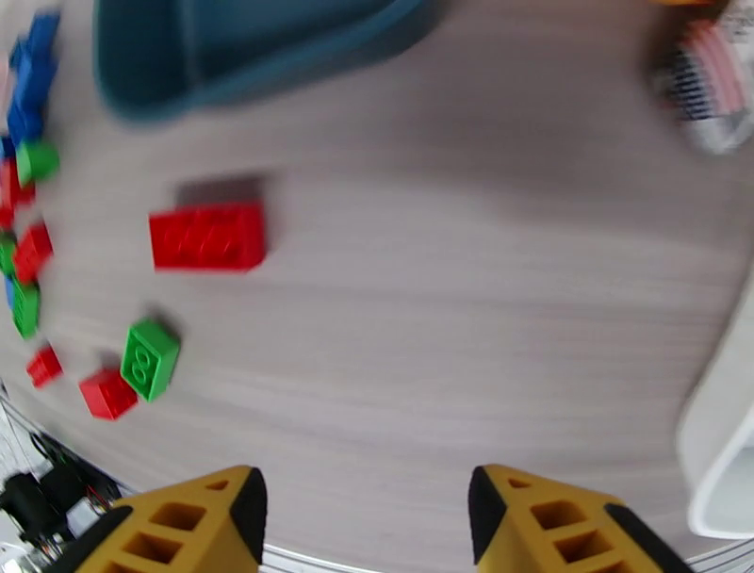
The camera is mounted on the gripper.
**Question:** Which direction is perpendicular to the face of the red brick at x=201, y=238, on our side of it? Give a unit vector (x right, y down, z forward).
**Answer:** [-0.21, 0.28, -0.94]

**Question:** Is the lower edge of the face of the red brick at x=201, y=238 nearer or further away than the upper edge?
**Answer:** further away

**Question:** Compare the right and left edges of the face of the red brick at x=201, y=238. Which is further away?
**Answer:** left

